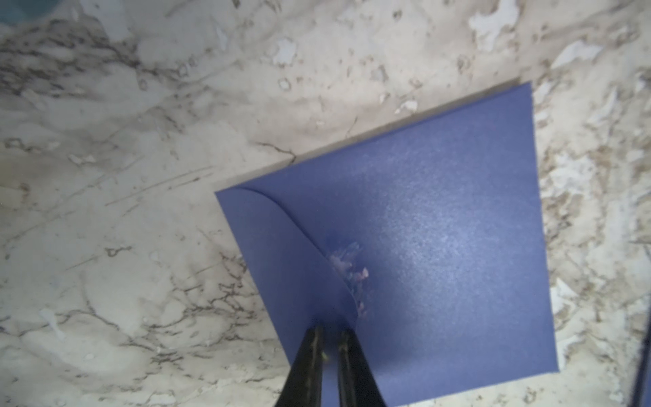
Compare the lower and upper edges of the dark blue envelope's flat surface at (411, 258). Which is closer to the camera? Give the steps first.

Normal (right, down, forward): (-0.03, 0.19, -0.98)
Result: Upper

